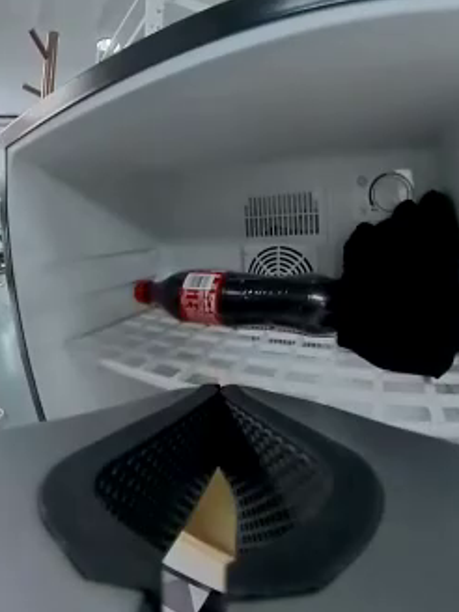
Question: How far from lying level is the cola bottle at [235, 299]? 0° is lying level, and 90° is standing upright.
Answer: 0 deg

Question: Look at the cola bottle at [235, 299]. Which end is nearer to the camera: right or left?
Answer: the right end

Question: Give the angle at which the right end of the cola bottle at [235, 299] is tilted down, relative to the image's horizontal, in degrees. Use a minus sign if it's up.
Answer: 3

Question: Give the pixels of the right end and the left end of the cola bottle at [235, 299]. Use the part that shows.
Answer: [338, 303] and [134, 292]

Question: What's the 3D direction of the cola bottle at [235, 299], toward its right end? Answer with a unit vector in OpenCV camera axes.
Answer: x=0.93, y=0.06, z=-0.36

